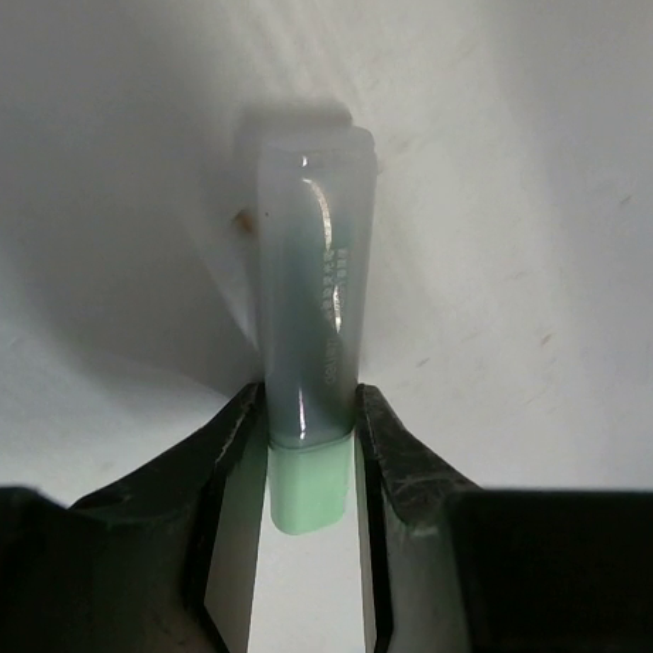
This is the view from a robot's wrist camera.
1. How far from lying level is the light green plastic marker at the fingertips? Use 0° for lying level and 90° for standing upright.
7°
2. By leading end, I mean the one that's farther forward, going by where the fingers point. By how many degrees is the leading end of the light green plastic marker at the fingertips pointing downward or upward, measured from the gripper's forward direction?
up by 72°
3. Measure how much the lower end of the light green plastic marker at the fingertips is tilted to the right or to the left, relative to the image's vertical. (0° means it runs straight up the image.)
left by 1°
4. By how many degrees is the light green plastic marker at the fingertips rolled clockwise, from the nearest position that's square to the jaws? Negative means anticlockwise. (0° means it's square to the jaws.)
2
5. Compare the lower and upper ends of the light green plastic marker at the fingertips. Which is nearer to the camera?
upper
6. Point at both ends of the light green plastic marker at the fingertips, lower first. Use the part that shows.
(x=308, y=533) and (x=316, y=125)
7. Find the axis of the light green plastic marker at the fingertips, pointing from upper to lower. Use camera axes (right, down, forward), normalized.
[-0.03, 0.85, 0.53]
